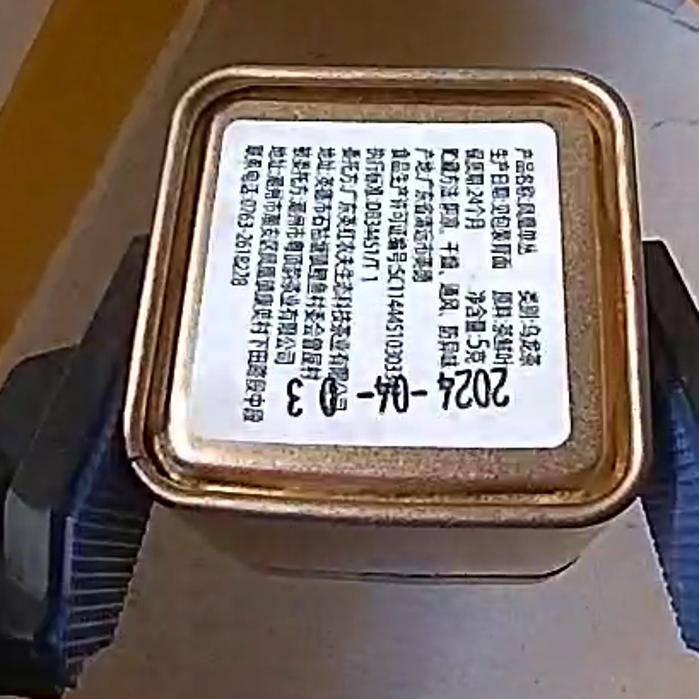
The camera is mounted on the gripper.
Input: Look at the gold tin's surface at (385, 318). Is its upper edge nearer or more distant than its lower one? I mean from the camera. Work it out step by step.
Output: Normal (right, down, forward): x=-0.07, y=-0.28, z=-0.96
Result: More distant.
